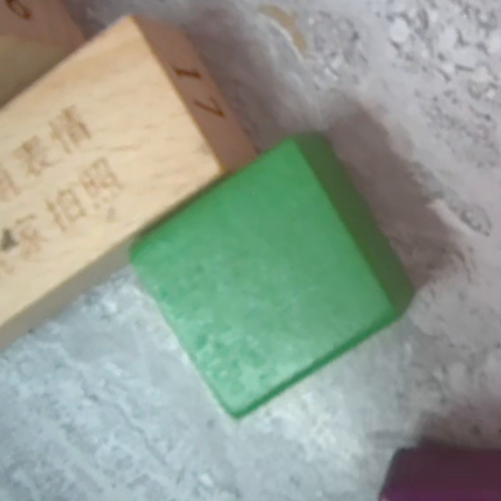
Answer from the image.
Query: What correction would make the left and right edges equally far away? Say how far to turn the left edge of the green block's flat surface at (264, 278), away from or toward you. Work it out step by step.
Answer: Normal (right, down, forward): [-0.40, 0.16, -0.90]
Result: Turn it toward me by 23 deg
